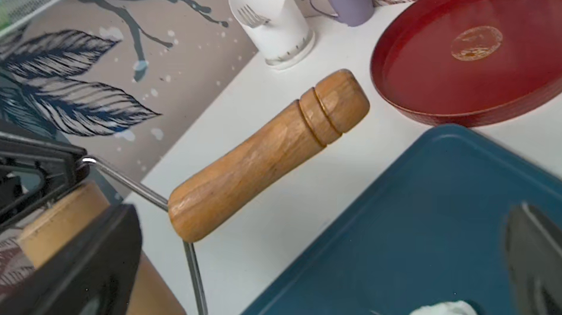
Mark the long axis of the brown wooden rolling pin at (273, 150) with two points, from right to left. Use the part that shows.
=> (360, 88) and (172, 223)
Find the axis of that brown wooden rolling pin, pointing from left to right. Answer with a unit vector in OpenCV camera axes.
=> [0.81, -0.50, -0.32]
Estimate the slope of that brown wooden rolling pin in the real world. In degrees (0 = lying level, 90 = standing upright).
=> 6°
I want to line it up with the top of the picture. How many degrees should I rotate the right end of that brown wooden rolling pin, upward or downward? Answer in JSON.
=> {"turn": "down", "degrees": 36}
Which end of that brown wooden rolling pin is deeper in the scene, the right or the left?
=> left
